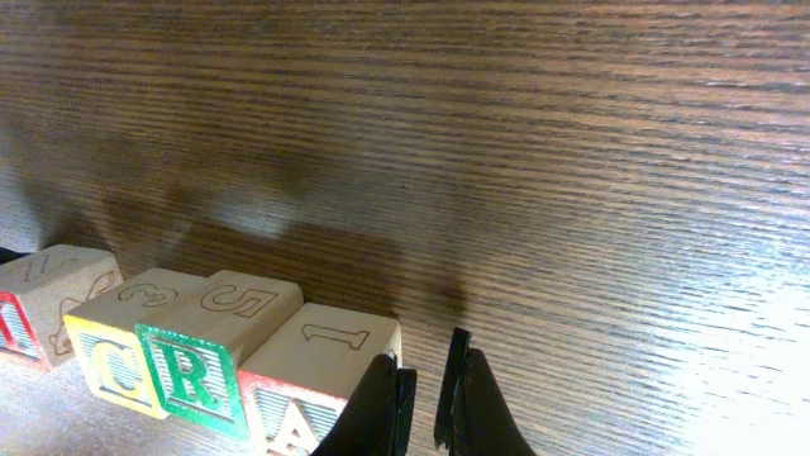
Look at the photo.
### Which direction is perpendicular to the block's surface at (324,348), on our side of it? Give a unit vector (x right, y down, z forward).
[-0.01, -0.91, -0.42]

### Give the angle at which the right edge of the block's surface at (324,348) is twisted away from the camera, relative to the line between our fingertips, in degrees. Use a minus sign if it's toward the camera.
-1

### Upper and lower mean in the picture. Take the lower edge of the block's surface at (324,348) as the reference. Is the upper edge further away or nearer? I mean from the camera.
further away

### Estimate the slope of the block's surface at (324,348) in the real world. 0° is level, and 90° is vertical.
87°

